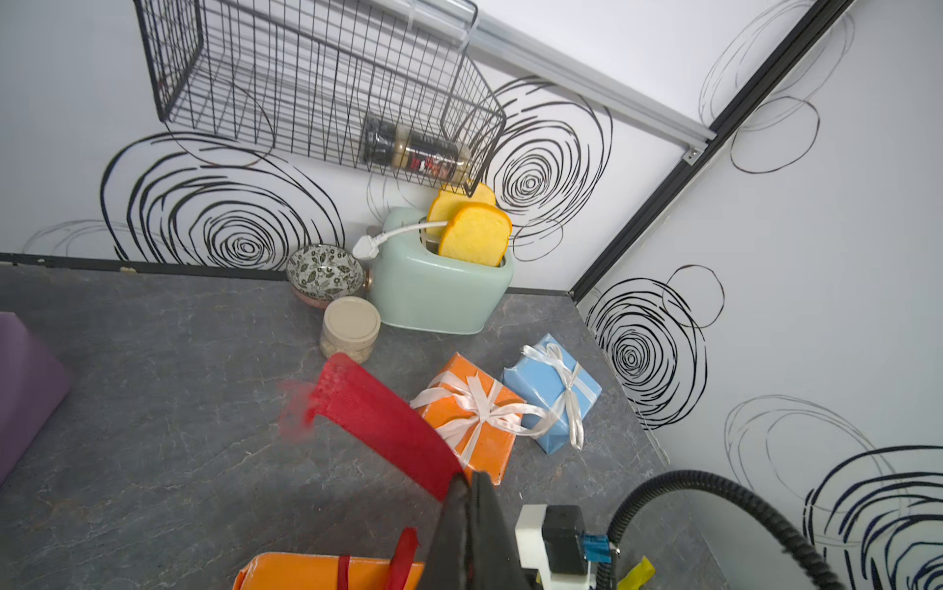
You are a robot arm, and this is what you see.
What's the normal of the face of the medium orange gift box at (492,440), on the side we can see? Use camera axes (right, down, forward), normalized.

[0.37, -0.62, -0.69]

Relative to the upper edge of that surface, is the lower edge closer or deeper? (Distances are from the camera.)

closer

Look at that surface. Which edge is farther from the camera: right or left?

right

